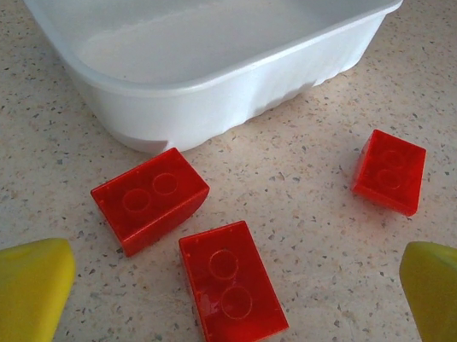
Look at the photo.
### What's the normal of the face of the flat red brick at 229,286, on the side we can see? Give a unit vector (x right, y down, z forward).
x=0.07, y=-0.57, z=-0.82

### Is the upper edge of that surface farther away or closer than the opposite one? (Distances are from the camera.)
Farther away

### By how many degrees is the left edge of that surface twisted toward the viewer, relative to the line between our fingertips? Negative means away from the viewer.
5

